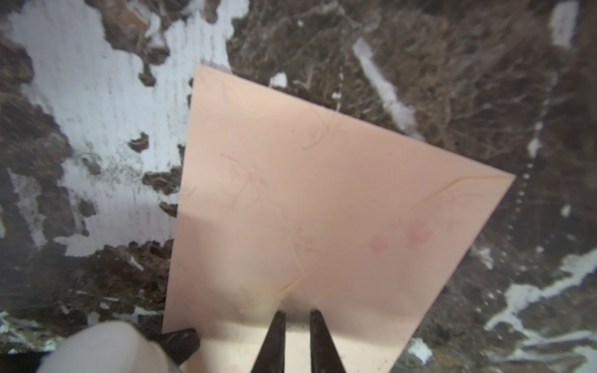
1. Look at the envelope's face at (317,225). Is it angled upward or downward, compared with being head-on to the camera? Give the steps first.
Normal (right, down, forward): [-0.10, 0.27, -0.96]
Result: Downward
